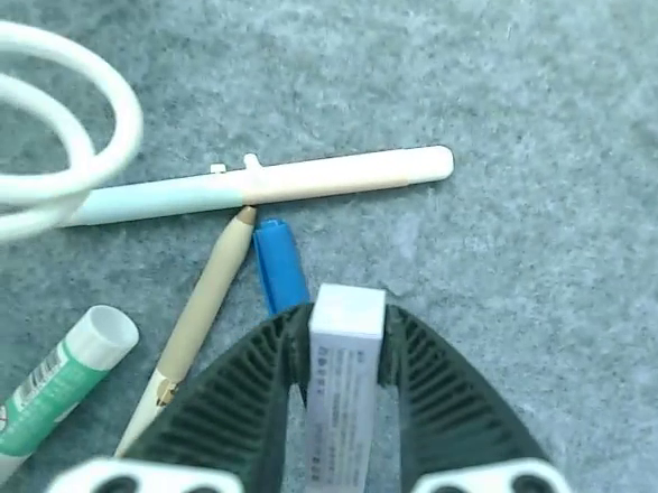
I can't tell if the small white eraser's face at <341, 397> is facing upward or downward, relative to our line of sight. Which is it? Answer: Downward.
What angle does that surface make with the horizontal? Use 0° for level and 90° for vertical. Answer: 15°.
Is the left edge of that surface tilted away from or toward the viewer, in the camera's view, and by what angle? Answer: Away from the viewer by 3°.
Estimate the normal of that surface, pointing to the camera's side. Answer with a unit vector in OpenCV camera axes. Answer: x=-0.06, y=0.41, z=-0.91
